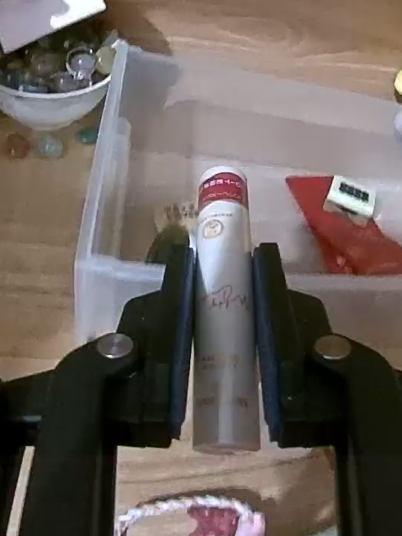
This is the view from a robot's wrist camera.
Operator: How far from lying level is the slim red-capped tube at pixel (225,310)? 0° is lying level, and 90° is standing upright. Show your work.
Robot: Ends: upper (223,166); lower (227,452)
Axis, lower to upper (right, down, forward): (0.03, -0.80, 0.61)
Up: (0.21, -0.54, -0.81)
Result: 3 degrees
